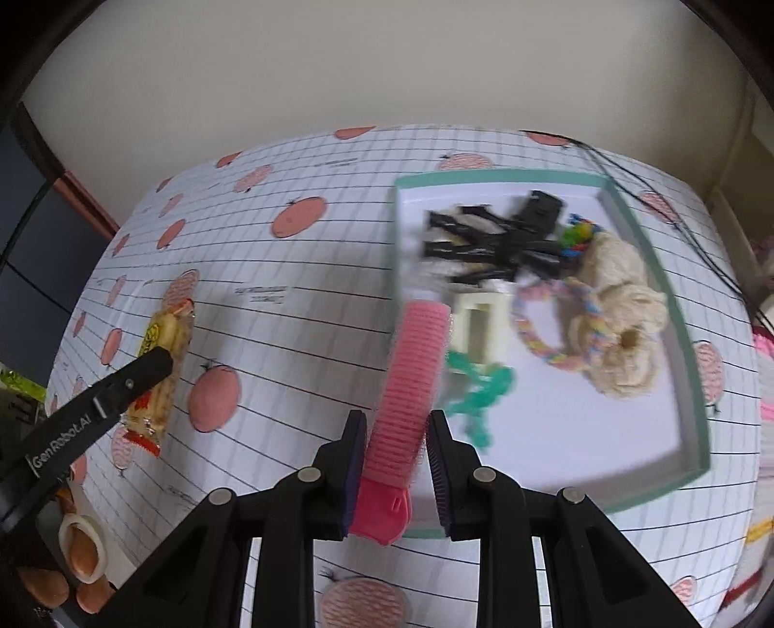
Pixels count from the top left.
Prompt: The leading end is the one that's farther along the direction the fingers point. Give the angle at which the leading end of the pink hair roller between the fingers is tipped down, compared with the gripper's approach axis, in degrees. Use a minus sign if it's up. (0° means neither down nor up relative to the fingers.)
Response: -53

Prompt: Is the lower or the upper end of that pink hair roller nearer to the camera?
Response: lower

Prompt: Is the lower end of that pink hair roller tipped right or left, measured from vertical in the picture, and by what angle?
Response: 14° left

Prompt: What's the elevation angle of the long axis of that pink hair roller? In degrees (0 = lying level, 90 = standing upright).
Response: 1°

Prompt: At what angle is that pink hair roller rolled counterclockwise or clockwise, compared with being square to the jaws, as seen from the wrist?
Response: 17° clockwise

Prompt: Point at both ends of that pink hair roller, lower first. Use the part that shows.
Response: 372,542 and 431,300

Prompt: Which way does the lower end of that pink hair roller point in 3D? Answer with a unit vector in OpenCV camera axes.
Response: x=-0.25, y=0.86, z=-0.44

